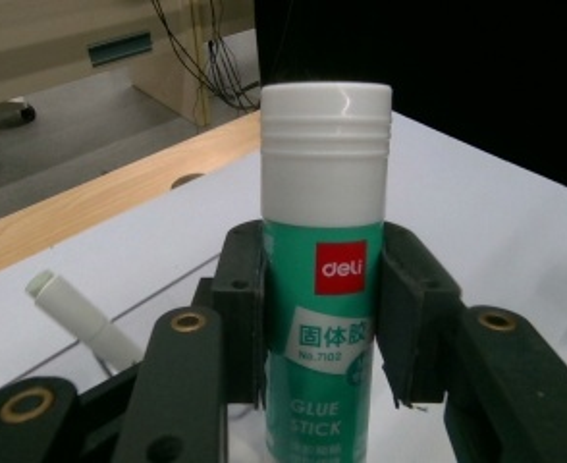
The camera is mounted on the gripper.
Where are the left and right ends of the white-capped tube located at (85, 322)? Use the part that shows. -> (34, 277) and (134, 365)
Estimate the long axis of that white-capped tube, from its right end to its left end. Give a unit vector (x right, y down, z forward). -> (-0.47, -0.72, -0.50)
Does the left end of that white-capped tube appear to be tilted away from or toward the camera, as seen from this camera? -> Toward
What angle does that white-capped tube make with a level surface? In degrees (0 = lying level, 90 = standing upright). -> 60 degrees
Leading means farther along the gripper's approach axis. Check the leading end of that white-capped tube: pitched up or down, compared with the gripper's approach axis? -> Down
